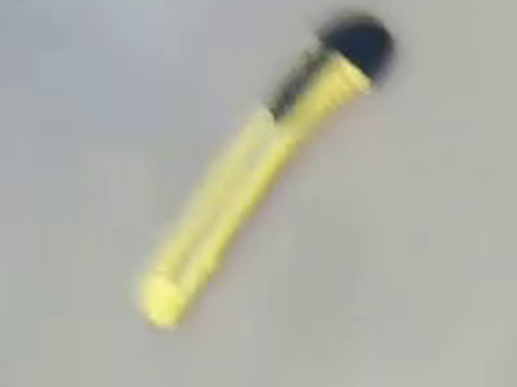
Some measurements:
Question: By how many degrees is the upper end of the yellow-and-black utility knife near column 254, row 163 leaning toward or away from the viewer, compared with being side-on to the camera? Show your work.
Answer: Ends: upper column 379, row 20; lower column 143, row 317
Axis, lower to upper (right, down, forward): (0.61, -0.76, -0.21)
Result: toward by 11°

